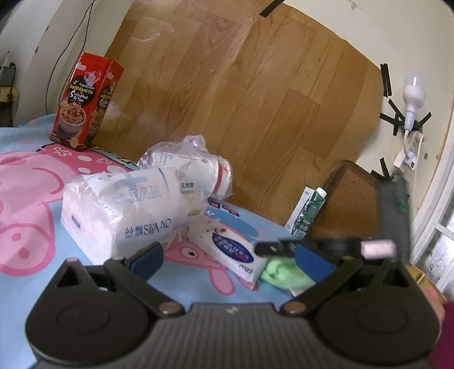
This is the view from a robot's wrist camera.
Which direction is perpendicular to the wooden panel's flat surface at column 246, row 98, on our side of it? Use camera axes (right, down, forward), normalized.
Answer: x=-0.03, y=0.28, z=-0.96
